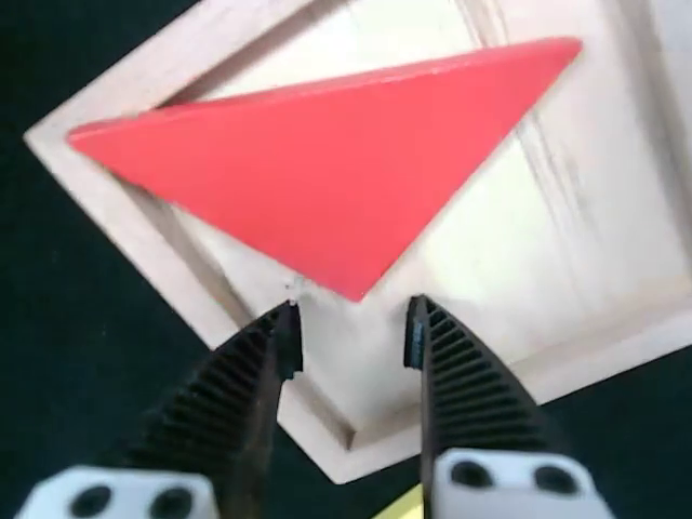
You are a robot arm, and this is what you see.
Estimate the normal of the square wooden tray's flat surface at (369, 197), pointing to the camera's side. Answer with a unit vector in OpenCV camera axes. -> (0.03, 0.50, -0.86)
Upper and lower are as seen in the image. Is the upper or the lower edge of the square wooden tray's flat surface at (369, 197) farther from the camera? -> Lower
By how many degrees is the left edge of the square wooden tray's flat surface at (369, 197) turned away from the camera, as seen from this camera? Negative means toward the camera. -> -4
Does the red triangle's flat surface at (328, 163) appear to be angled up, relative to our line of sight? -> Nope
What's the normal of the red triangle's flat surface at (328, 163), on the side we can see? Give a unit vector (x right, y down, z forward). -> (0.02, 0.50, -0.87)
